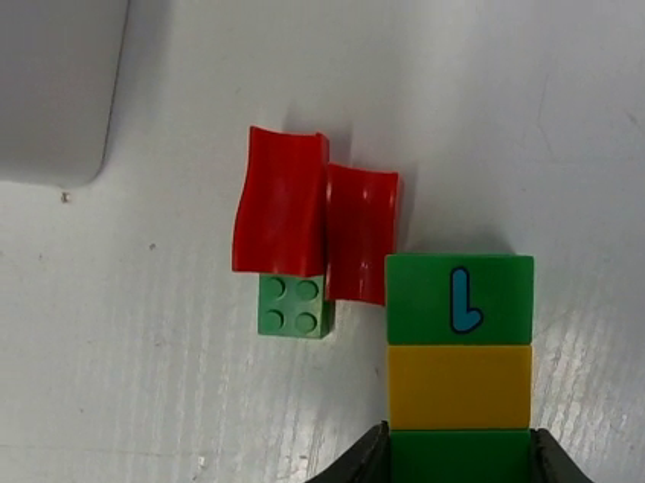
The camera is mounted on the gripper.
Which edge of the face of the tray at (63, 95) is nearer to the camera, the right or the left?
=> the left edge
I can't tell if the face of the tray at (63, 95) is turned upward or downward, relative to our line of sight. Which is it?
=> downward
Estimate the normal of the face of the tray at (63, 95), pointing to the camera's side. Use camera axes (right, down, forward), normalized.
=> (0.95, 0.25, -0.17)
